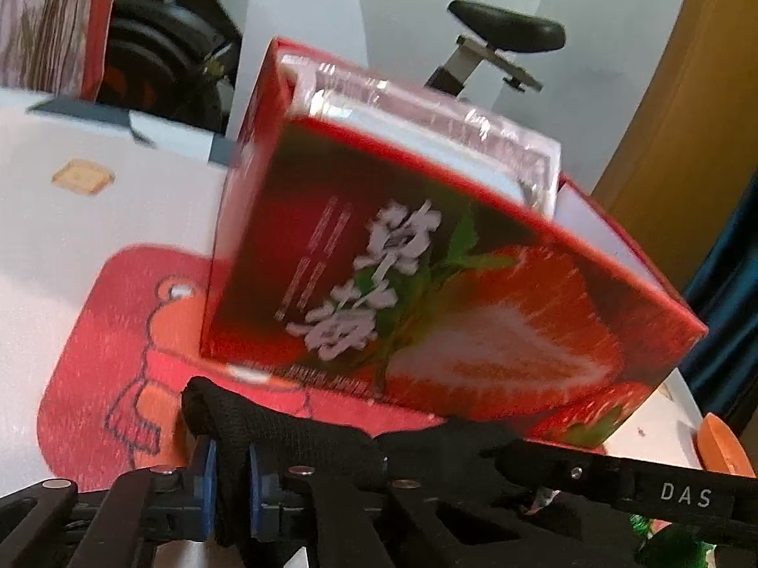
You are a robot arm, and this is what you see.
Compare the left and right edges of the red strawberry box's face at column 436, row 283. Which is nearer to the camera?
Left
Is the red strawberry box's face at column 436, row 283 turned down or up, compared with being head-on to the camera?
Down
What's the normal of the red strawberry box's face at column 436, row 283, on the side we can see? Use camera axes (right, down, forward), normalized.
[0.17, 0.58, -0.80]
